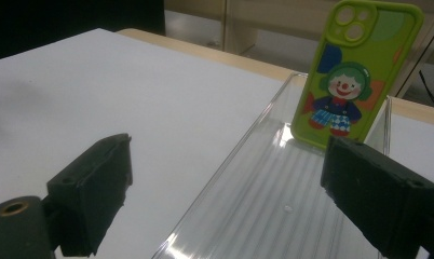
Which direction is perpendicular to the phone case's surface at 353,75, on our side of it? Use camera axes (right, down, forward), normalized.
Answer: (-0.46, 0.27, -0.85)
